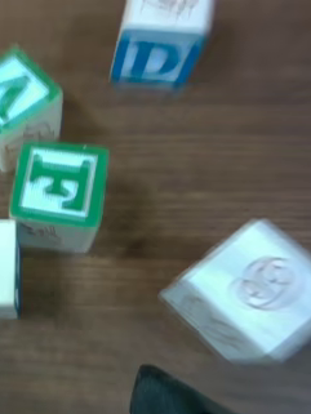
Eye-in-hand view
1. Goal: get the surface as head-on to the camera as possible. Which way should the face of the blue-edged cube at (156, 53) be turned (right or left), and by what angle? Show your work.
Normal (right, down, forward): [-0.14, 0.88, -0.45]
Result: turn it 7 degrees right
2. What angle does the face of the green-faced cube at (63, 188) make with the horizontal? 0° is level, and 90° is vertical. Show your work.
Normal (right, down, forward): [0.19, -0.35, -0.92]
Up: [0.23, -0.37, -0.90]
Result: 3 degrees
